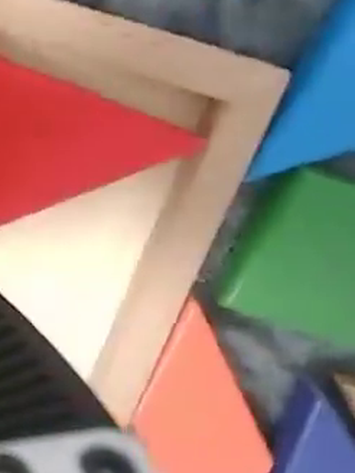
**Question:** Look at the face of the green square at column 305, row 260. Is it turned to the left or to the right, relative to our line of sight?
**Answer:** right

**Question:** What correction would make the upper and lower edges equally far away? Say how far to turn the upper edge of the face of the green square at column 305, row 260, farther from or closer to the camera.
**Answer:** turn it 28 degrees farther from the camera

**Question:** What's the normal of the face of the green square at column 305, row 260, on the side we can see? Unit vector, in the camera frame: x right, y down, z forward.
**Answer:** [0.25, 0.42, -0.87]

